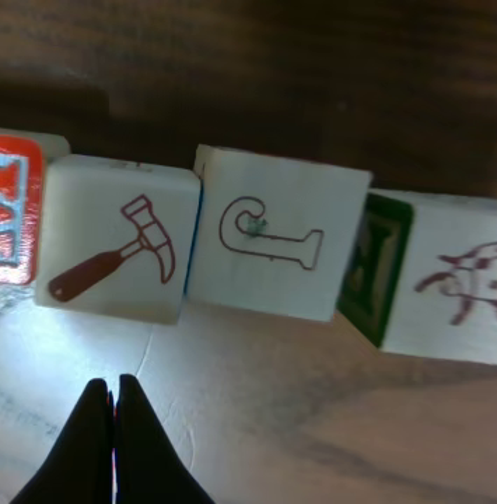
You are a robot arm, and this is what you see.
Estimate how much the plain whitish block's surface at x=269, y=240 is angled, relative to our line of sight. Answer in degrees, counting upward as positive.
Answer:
-13
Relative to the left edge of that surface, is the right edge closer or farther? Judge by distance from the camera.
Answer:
farther
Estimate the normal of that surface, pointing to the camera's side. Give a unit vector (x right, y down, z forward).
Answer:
[0.16, 0.25, -0.95]
